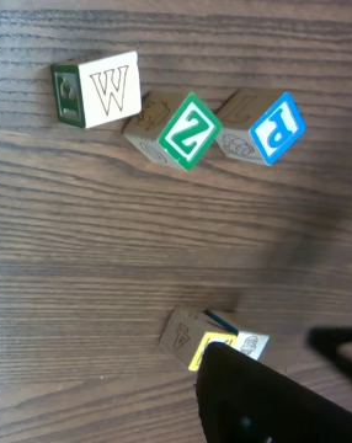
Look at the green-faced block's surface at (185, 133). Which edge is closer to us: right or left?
left
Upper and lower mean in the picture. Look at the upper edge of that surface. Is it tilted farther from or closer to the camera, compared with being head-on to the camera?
closer
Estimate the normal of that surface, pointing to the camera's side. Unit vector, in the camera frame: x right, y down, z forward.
x=0.64, y=0.32, z=-0.70
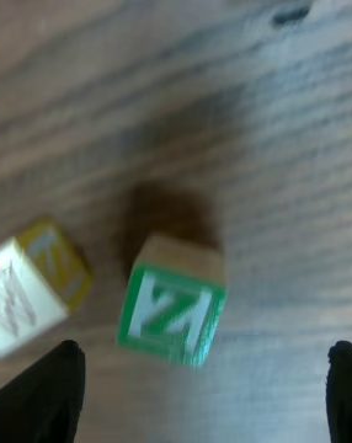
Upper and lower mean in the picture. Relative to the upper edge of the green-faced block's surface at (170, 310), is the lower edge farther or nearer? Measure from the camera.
farther
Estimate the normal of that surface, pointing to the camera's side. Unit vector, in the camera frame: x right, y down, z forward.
x=-0.10, y=0.24, z=-0.97
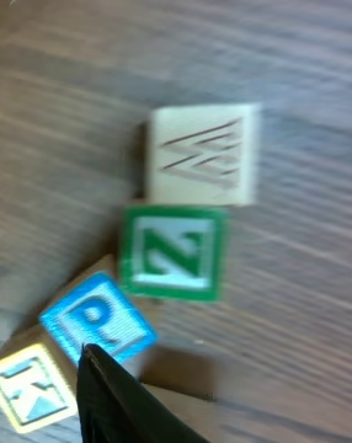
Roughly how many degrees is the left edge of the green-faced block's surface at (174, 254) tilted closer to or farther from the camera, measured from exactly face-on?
1° closer
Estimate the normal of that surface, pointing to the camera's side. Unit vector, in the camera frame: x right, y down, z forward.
x=0.02, y=0.12, z=-0.99
